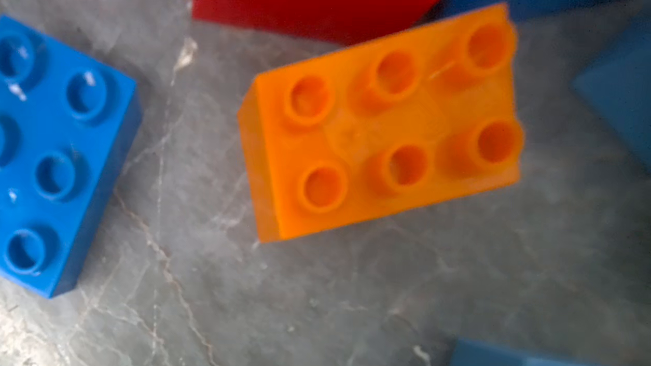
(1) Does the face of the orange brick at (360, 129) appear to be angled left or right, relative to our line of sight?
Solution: right
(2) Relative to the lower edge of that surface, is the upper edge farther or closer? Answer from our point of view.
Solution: farther
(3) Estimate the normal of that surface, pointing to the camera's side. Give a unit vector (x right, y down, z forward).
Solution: (0.36, -0.18, -0.91)
